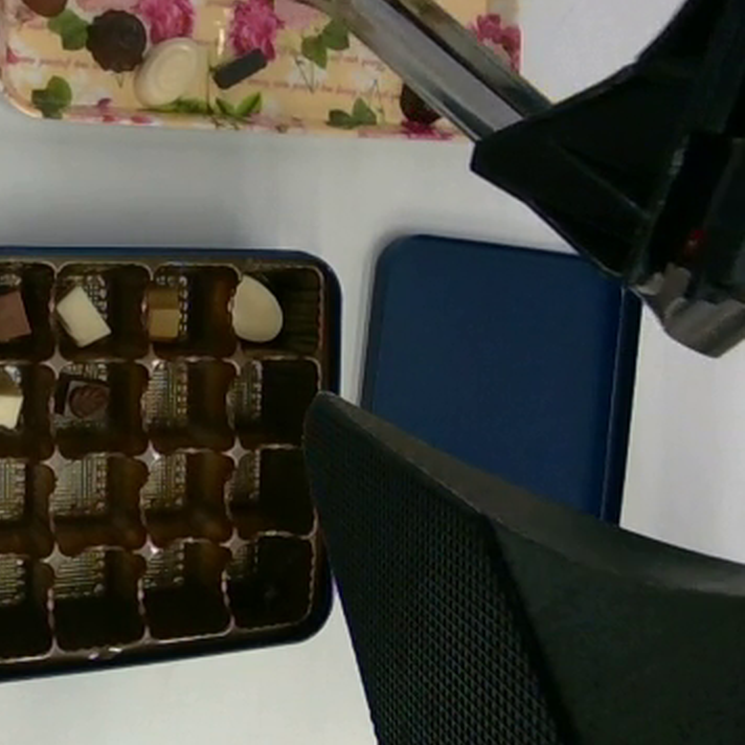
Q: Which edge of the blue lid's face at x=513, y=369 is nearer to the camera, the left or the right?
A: Left.
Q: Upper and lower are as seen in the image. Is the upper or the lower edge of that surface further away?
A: Lower.
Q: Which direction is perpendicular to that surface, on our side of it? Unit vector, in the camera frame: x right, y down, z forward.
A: x=0.59, y=0.12, z=-0.80
